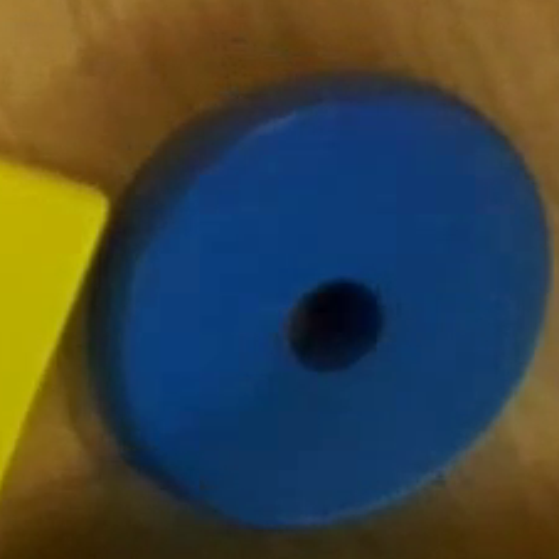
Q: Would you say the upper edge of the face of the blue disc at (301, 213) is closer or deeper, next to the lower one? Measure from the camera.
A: Closer.
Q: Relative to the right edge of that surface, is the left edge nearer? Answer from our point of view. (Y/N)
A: Y
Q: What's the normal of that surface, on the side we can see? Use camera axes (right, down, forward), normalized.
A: [0.33, 0.21, -0.92]
